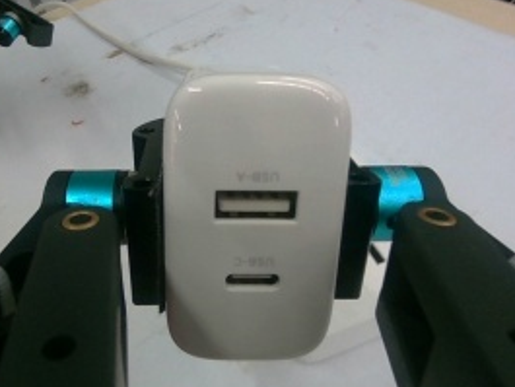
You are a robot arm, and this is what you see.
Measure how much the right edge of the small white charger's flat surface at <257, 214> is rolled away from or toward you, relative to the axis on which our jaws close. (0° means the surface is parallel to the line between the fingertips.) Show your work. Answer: Normal (right, down, forward): (0.11, 0.28, -0.95)
Line between the fingertips: (0.99, 0.00, 0.14)
Result: 2 deg toward
